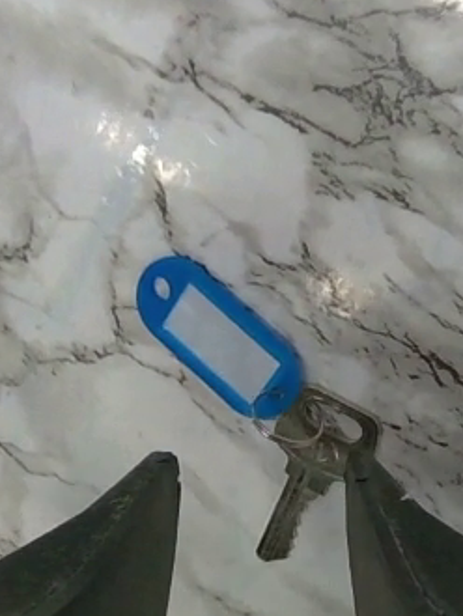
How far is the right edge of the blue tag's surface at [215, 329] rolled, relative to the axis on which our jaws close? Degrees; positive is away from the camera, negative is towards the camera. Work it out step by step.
Normal (right, down, forward): [-0.47, 0.21, -0.86]
Line between the fingertips: [1.00, -0.01, -0.08]
Result: -24

